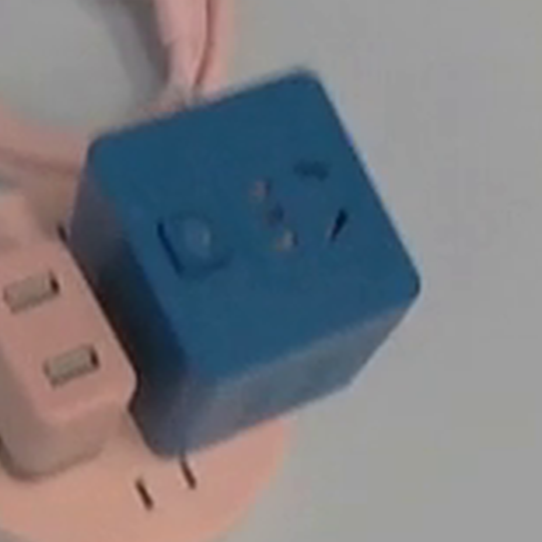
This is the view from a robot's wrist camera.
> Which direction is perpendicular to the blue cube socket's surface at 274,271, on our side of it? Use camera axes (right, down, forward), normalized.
(0.23, -0.41, -0.88)
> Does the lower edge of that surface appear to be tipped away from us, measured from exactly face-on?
no
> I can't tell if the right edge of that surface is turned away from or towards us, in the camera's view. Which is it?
away from us
